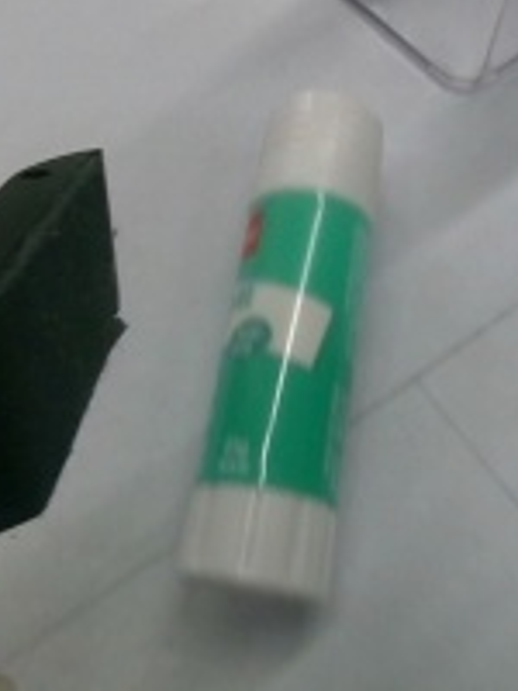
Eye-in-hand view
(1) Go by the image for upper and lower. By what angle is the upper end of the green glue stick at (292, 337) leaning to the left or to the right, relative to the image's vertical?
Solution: 9 degrees to the right
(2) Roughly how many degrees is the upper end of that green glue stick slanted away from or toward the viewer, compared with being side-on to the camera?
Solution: 24 degrees away from the viewer
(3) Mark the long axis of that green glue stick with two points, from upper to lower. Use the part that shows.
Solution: (329, 94) and (253, 591)
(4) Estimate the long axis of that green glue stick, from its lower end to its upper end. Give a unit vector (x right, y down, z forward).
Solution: [0.16, -0.92, 0.35]
